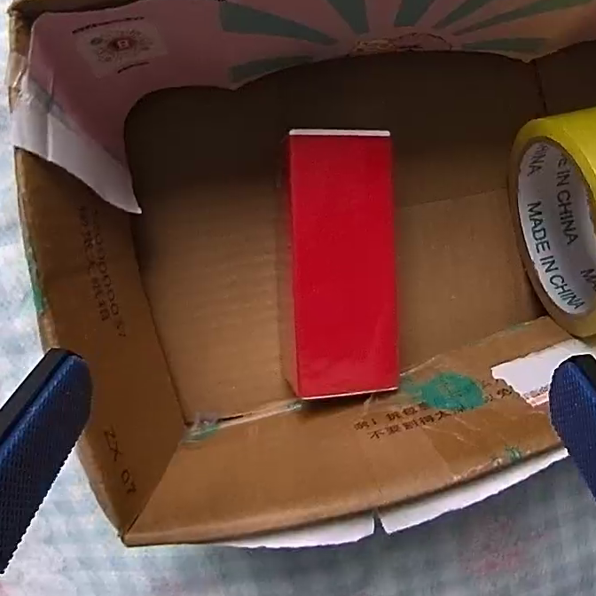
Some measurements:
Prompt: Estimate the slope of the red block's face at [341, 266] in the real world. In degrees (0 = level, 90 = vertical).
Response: 5 degrees

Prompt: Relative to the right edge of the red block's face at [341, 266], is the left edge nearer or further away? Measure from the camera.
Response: nearer

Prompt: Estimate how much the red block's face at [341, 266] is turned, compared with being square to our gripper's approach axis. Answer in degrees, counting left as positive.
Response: -11

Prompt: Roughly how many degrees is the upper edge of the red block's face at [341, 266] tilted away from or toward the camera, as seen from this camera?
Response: 3 degrees toward the camera

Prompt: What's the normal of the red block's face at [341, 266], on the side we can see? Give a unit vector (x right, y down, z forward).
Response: [0.15, 0.11, -0.98]

